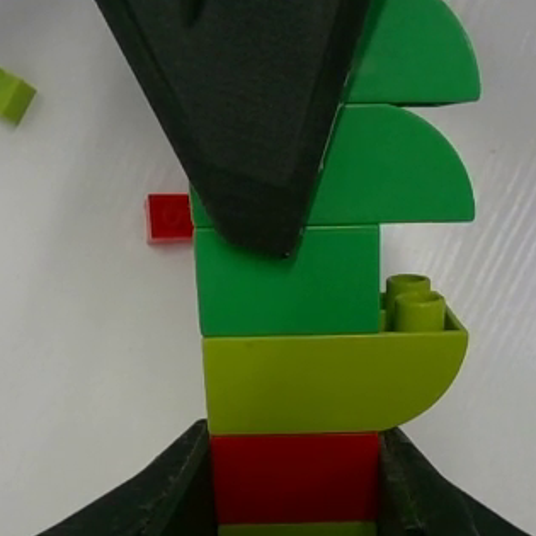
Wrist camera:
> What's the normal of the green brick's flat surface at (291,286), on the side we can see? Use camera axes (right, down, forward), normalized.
[-0.08, 0.20, -0.98]
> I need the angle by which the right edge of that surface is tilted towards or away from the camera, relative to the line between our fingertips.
0 degrees
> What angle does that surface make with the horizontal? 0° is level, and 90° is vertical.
16 degrees
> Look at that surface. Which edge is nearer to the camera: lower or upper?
upper
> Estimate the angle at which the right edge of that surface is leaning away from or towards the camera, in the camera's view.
towards by 3 degrees
